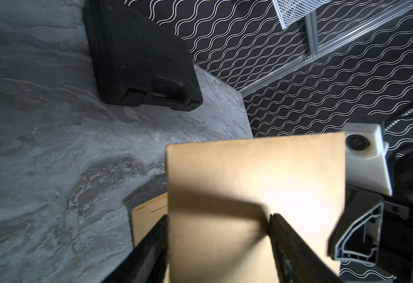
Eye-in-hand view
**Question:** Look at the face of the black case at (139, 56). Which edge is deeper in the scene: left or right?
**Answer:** right

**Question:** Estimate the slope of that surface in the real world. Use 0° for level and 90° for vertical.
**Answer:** 1°

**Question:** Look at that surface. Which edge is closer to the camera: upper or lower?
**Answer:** lower

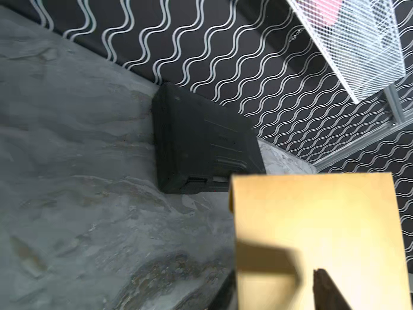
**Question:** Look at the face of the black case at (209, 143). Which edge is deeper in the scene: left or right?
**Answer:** right

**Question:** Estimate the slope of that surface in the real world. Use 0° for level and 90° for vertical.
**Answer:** 1°

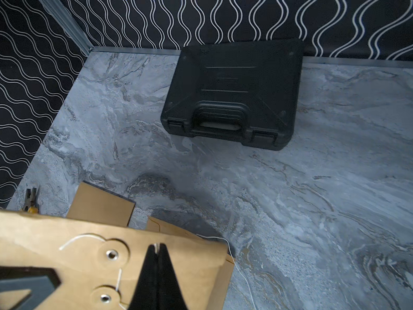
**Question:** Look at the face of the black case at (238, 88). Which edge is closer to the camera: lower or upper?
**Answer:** lower

